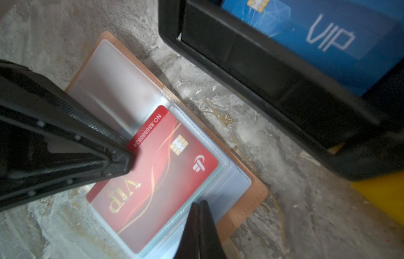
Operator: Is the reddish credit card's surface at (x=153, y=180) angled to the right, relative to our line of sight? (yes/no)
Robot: No
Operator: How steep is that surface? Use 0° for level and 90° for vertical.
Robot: 4 degrees
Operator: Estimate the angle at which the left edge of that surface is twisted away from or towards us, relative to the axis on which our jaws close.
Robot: Away from us by 10 degrees
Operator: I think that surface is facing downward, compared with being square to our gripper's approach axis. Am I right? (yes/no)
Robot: No
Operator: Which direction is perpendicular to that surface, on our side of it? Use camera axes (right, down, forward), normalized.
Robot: x=-0.13, y=0.00, z=-0.99
